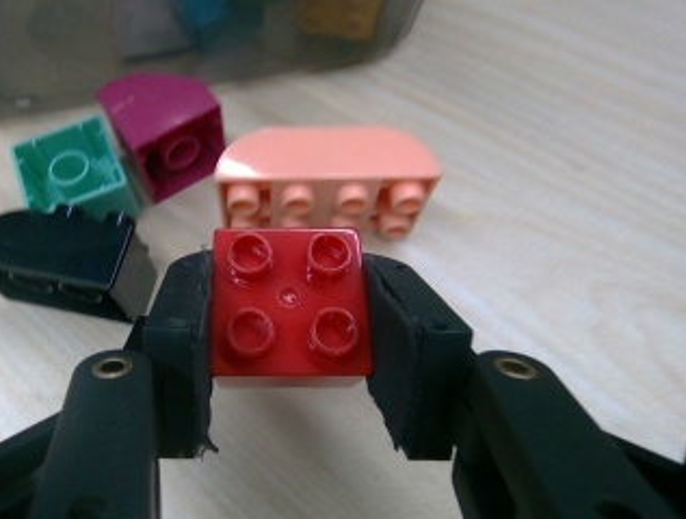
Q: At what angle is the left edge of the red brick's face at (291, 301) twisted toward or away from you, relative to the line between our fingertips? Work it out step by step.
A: Normal (right, down, forward): x=0.15, y=-0.41, z=-0.90
Line between the fingertips: x=0.98, y=0.01, z=0.21
Result: Away from me by 2 degrees
